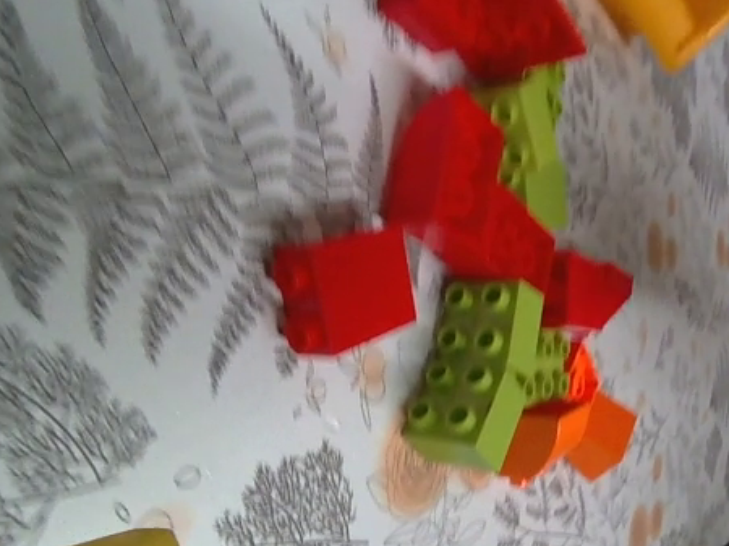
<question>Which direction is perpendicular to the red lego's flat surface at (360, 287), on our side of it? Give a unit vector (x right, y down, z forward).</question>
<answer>[0.72, -0.05, -0.69]</answer>
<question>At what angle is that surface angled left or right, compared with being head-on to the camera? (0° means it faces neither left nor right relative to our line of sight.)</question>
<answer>right by 46°</answer>
